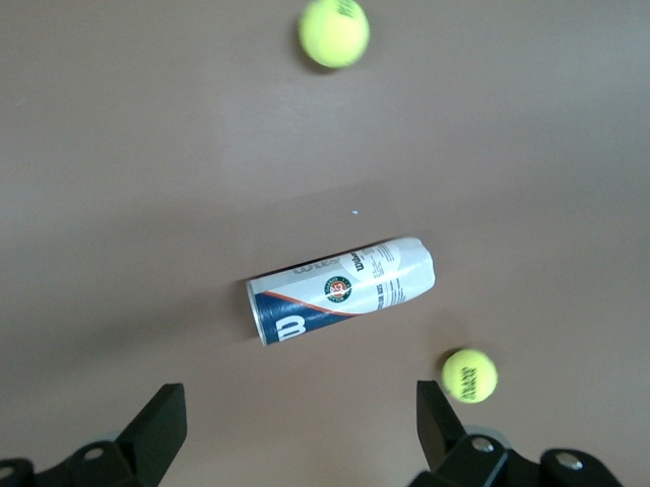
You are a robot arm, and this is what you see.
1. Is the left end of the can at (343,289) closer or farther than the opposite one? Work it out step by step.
Ends: left (254,319); right (432,259)
Axis, right to left (right, down, forward): [-0.93, 0.29, -0.21]
Result: Closer
